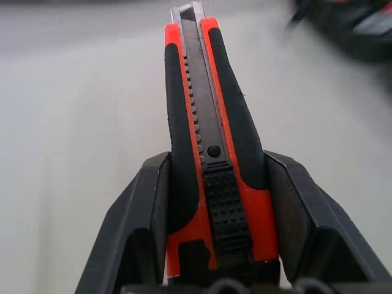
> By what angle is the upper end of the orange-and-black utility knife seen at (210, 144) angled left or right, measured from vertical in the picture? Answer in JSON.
{"direction": "left", "degrees": 9}
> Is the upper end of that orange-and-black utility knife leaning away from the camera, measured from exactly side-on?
Yes.
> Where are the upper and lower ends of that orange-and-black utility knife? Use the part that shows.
(187, 3) and (233, 286)
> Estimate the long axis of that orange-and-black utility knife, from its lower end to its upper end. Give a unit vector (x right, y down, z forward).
(-0.11, -0.87, 0.48)
